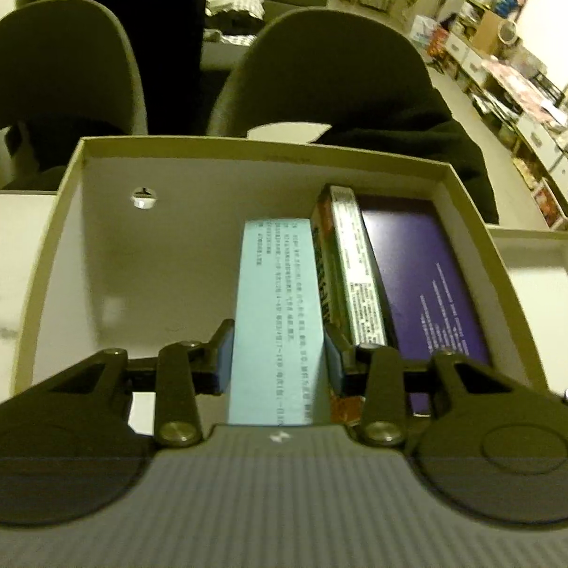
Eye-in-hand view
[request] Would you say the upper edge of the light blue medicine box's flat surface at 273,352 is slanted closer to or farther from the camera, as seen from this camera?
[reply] farther from the camera
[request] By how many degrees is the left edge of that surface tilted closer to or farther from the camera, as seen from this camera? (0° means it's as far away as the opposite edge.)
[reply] 4 degrees farther from the camera
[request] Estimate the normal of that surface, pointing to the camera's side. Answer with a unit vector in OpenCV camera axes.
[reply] x=-0.04, y=-0.71, z=-0.70
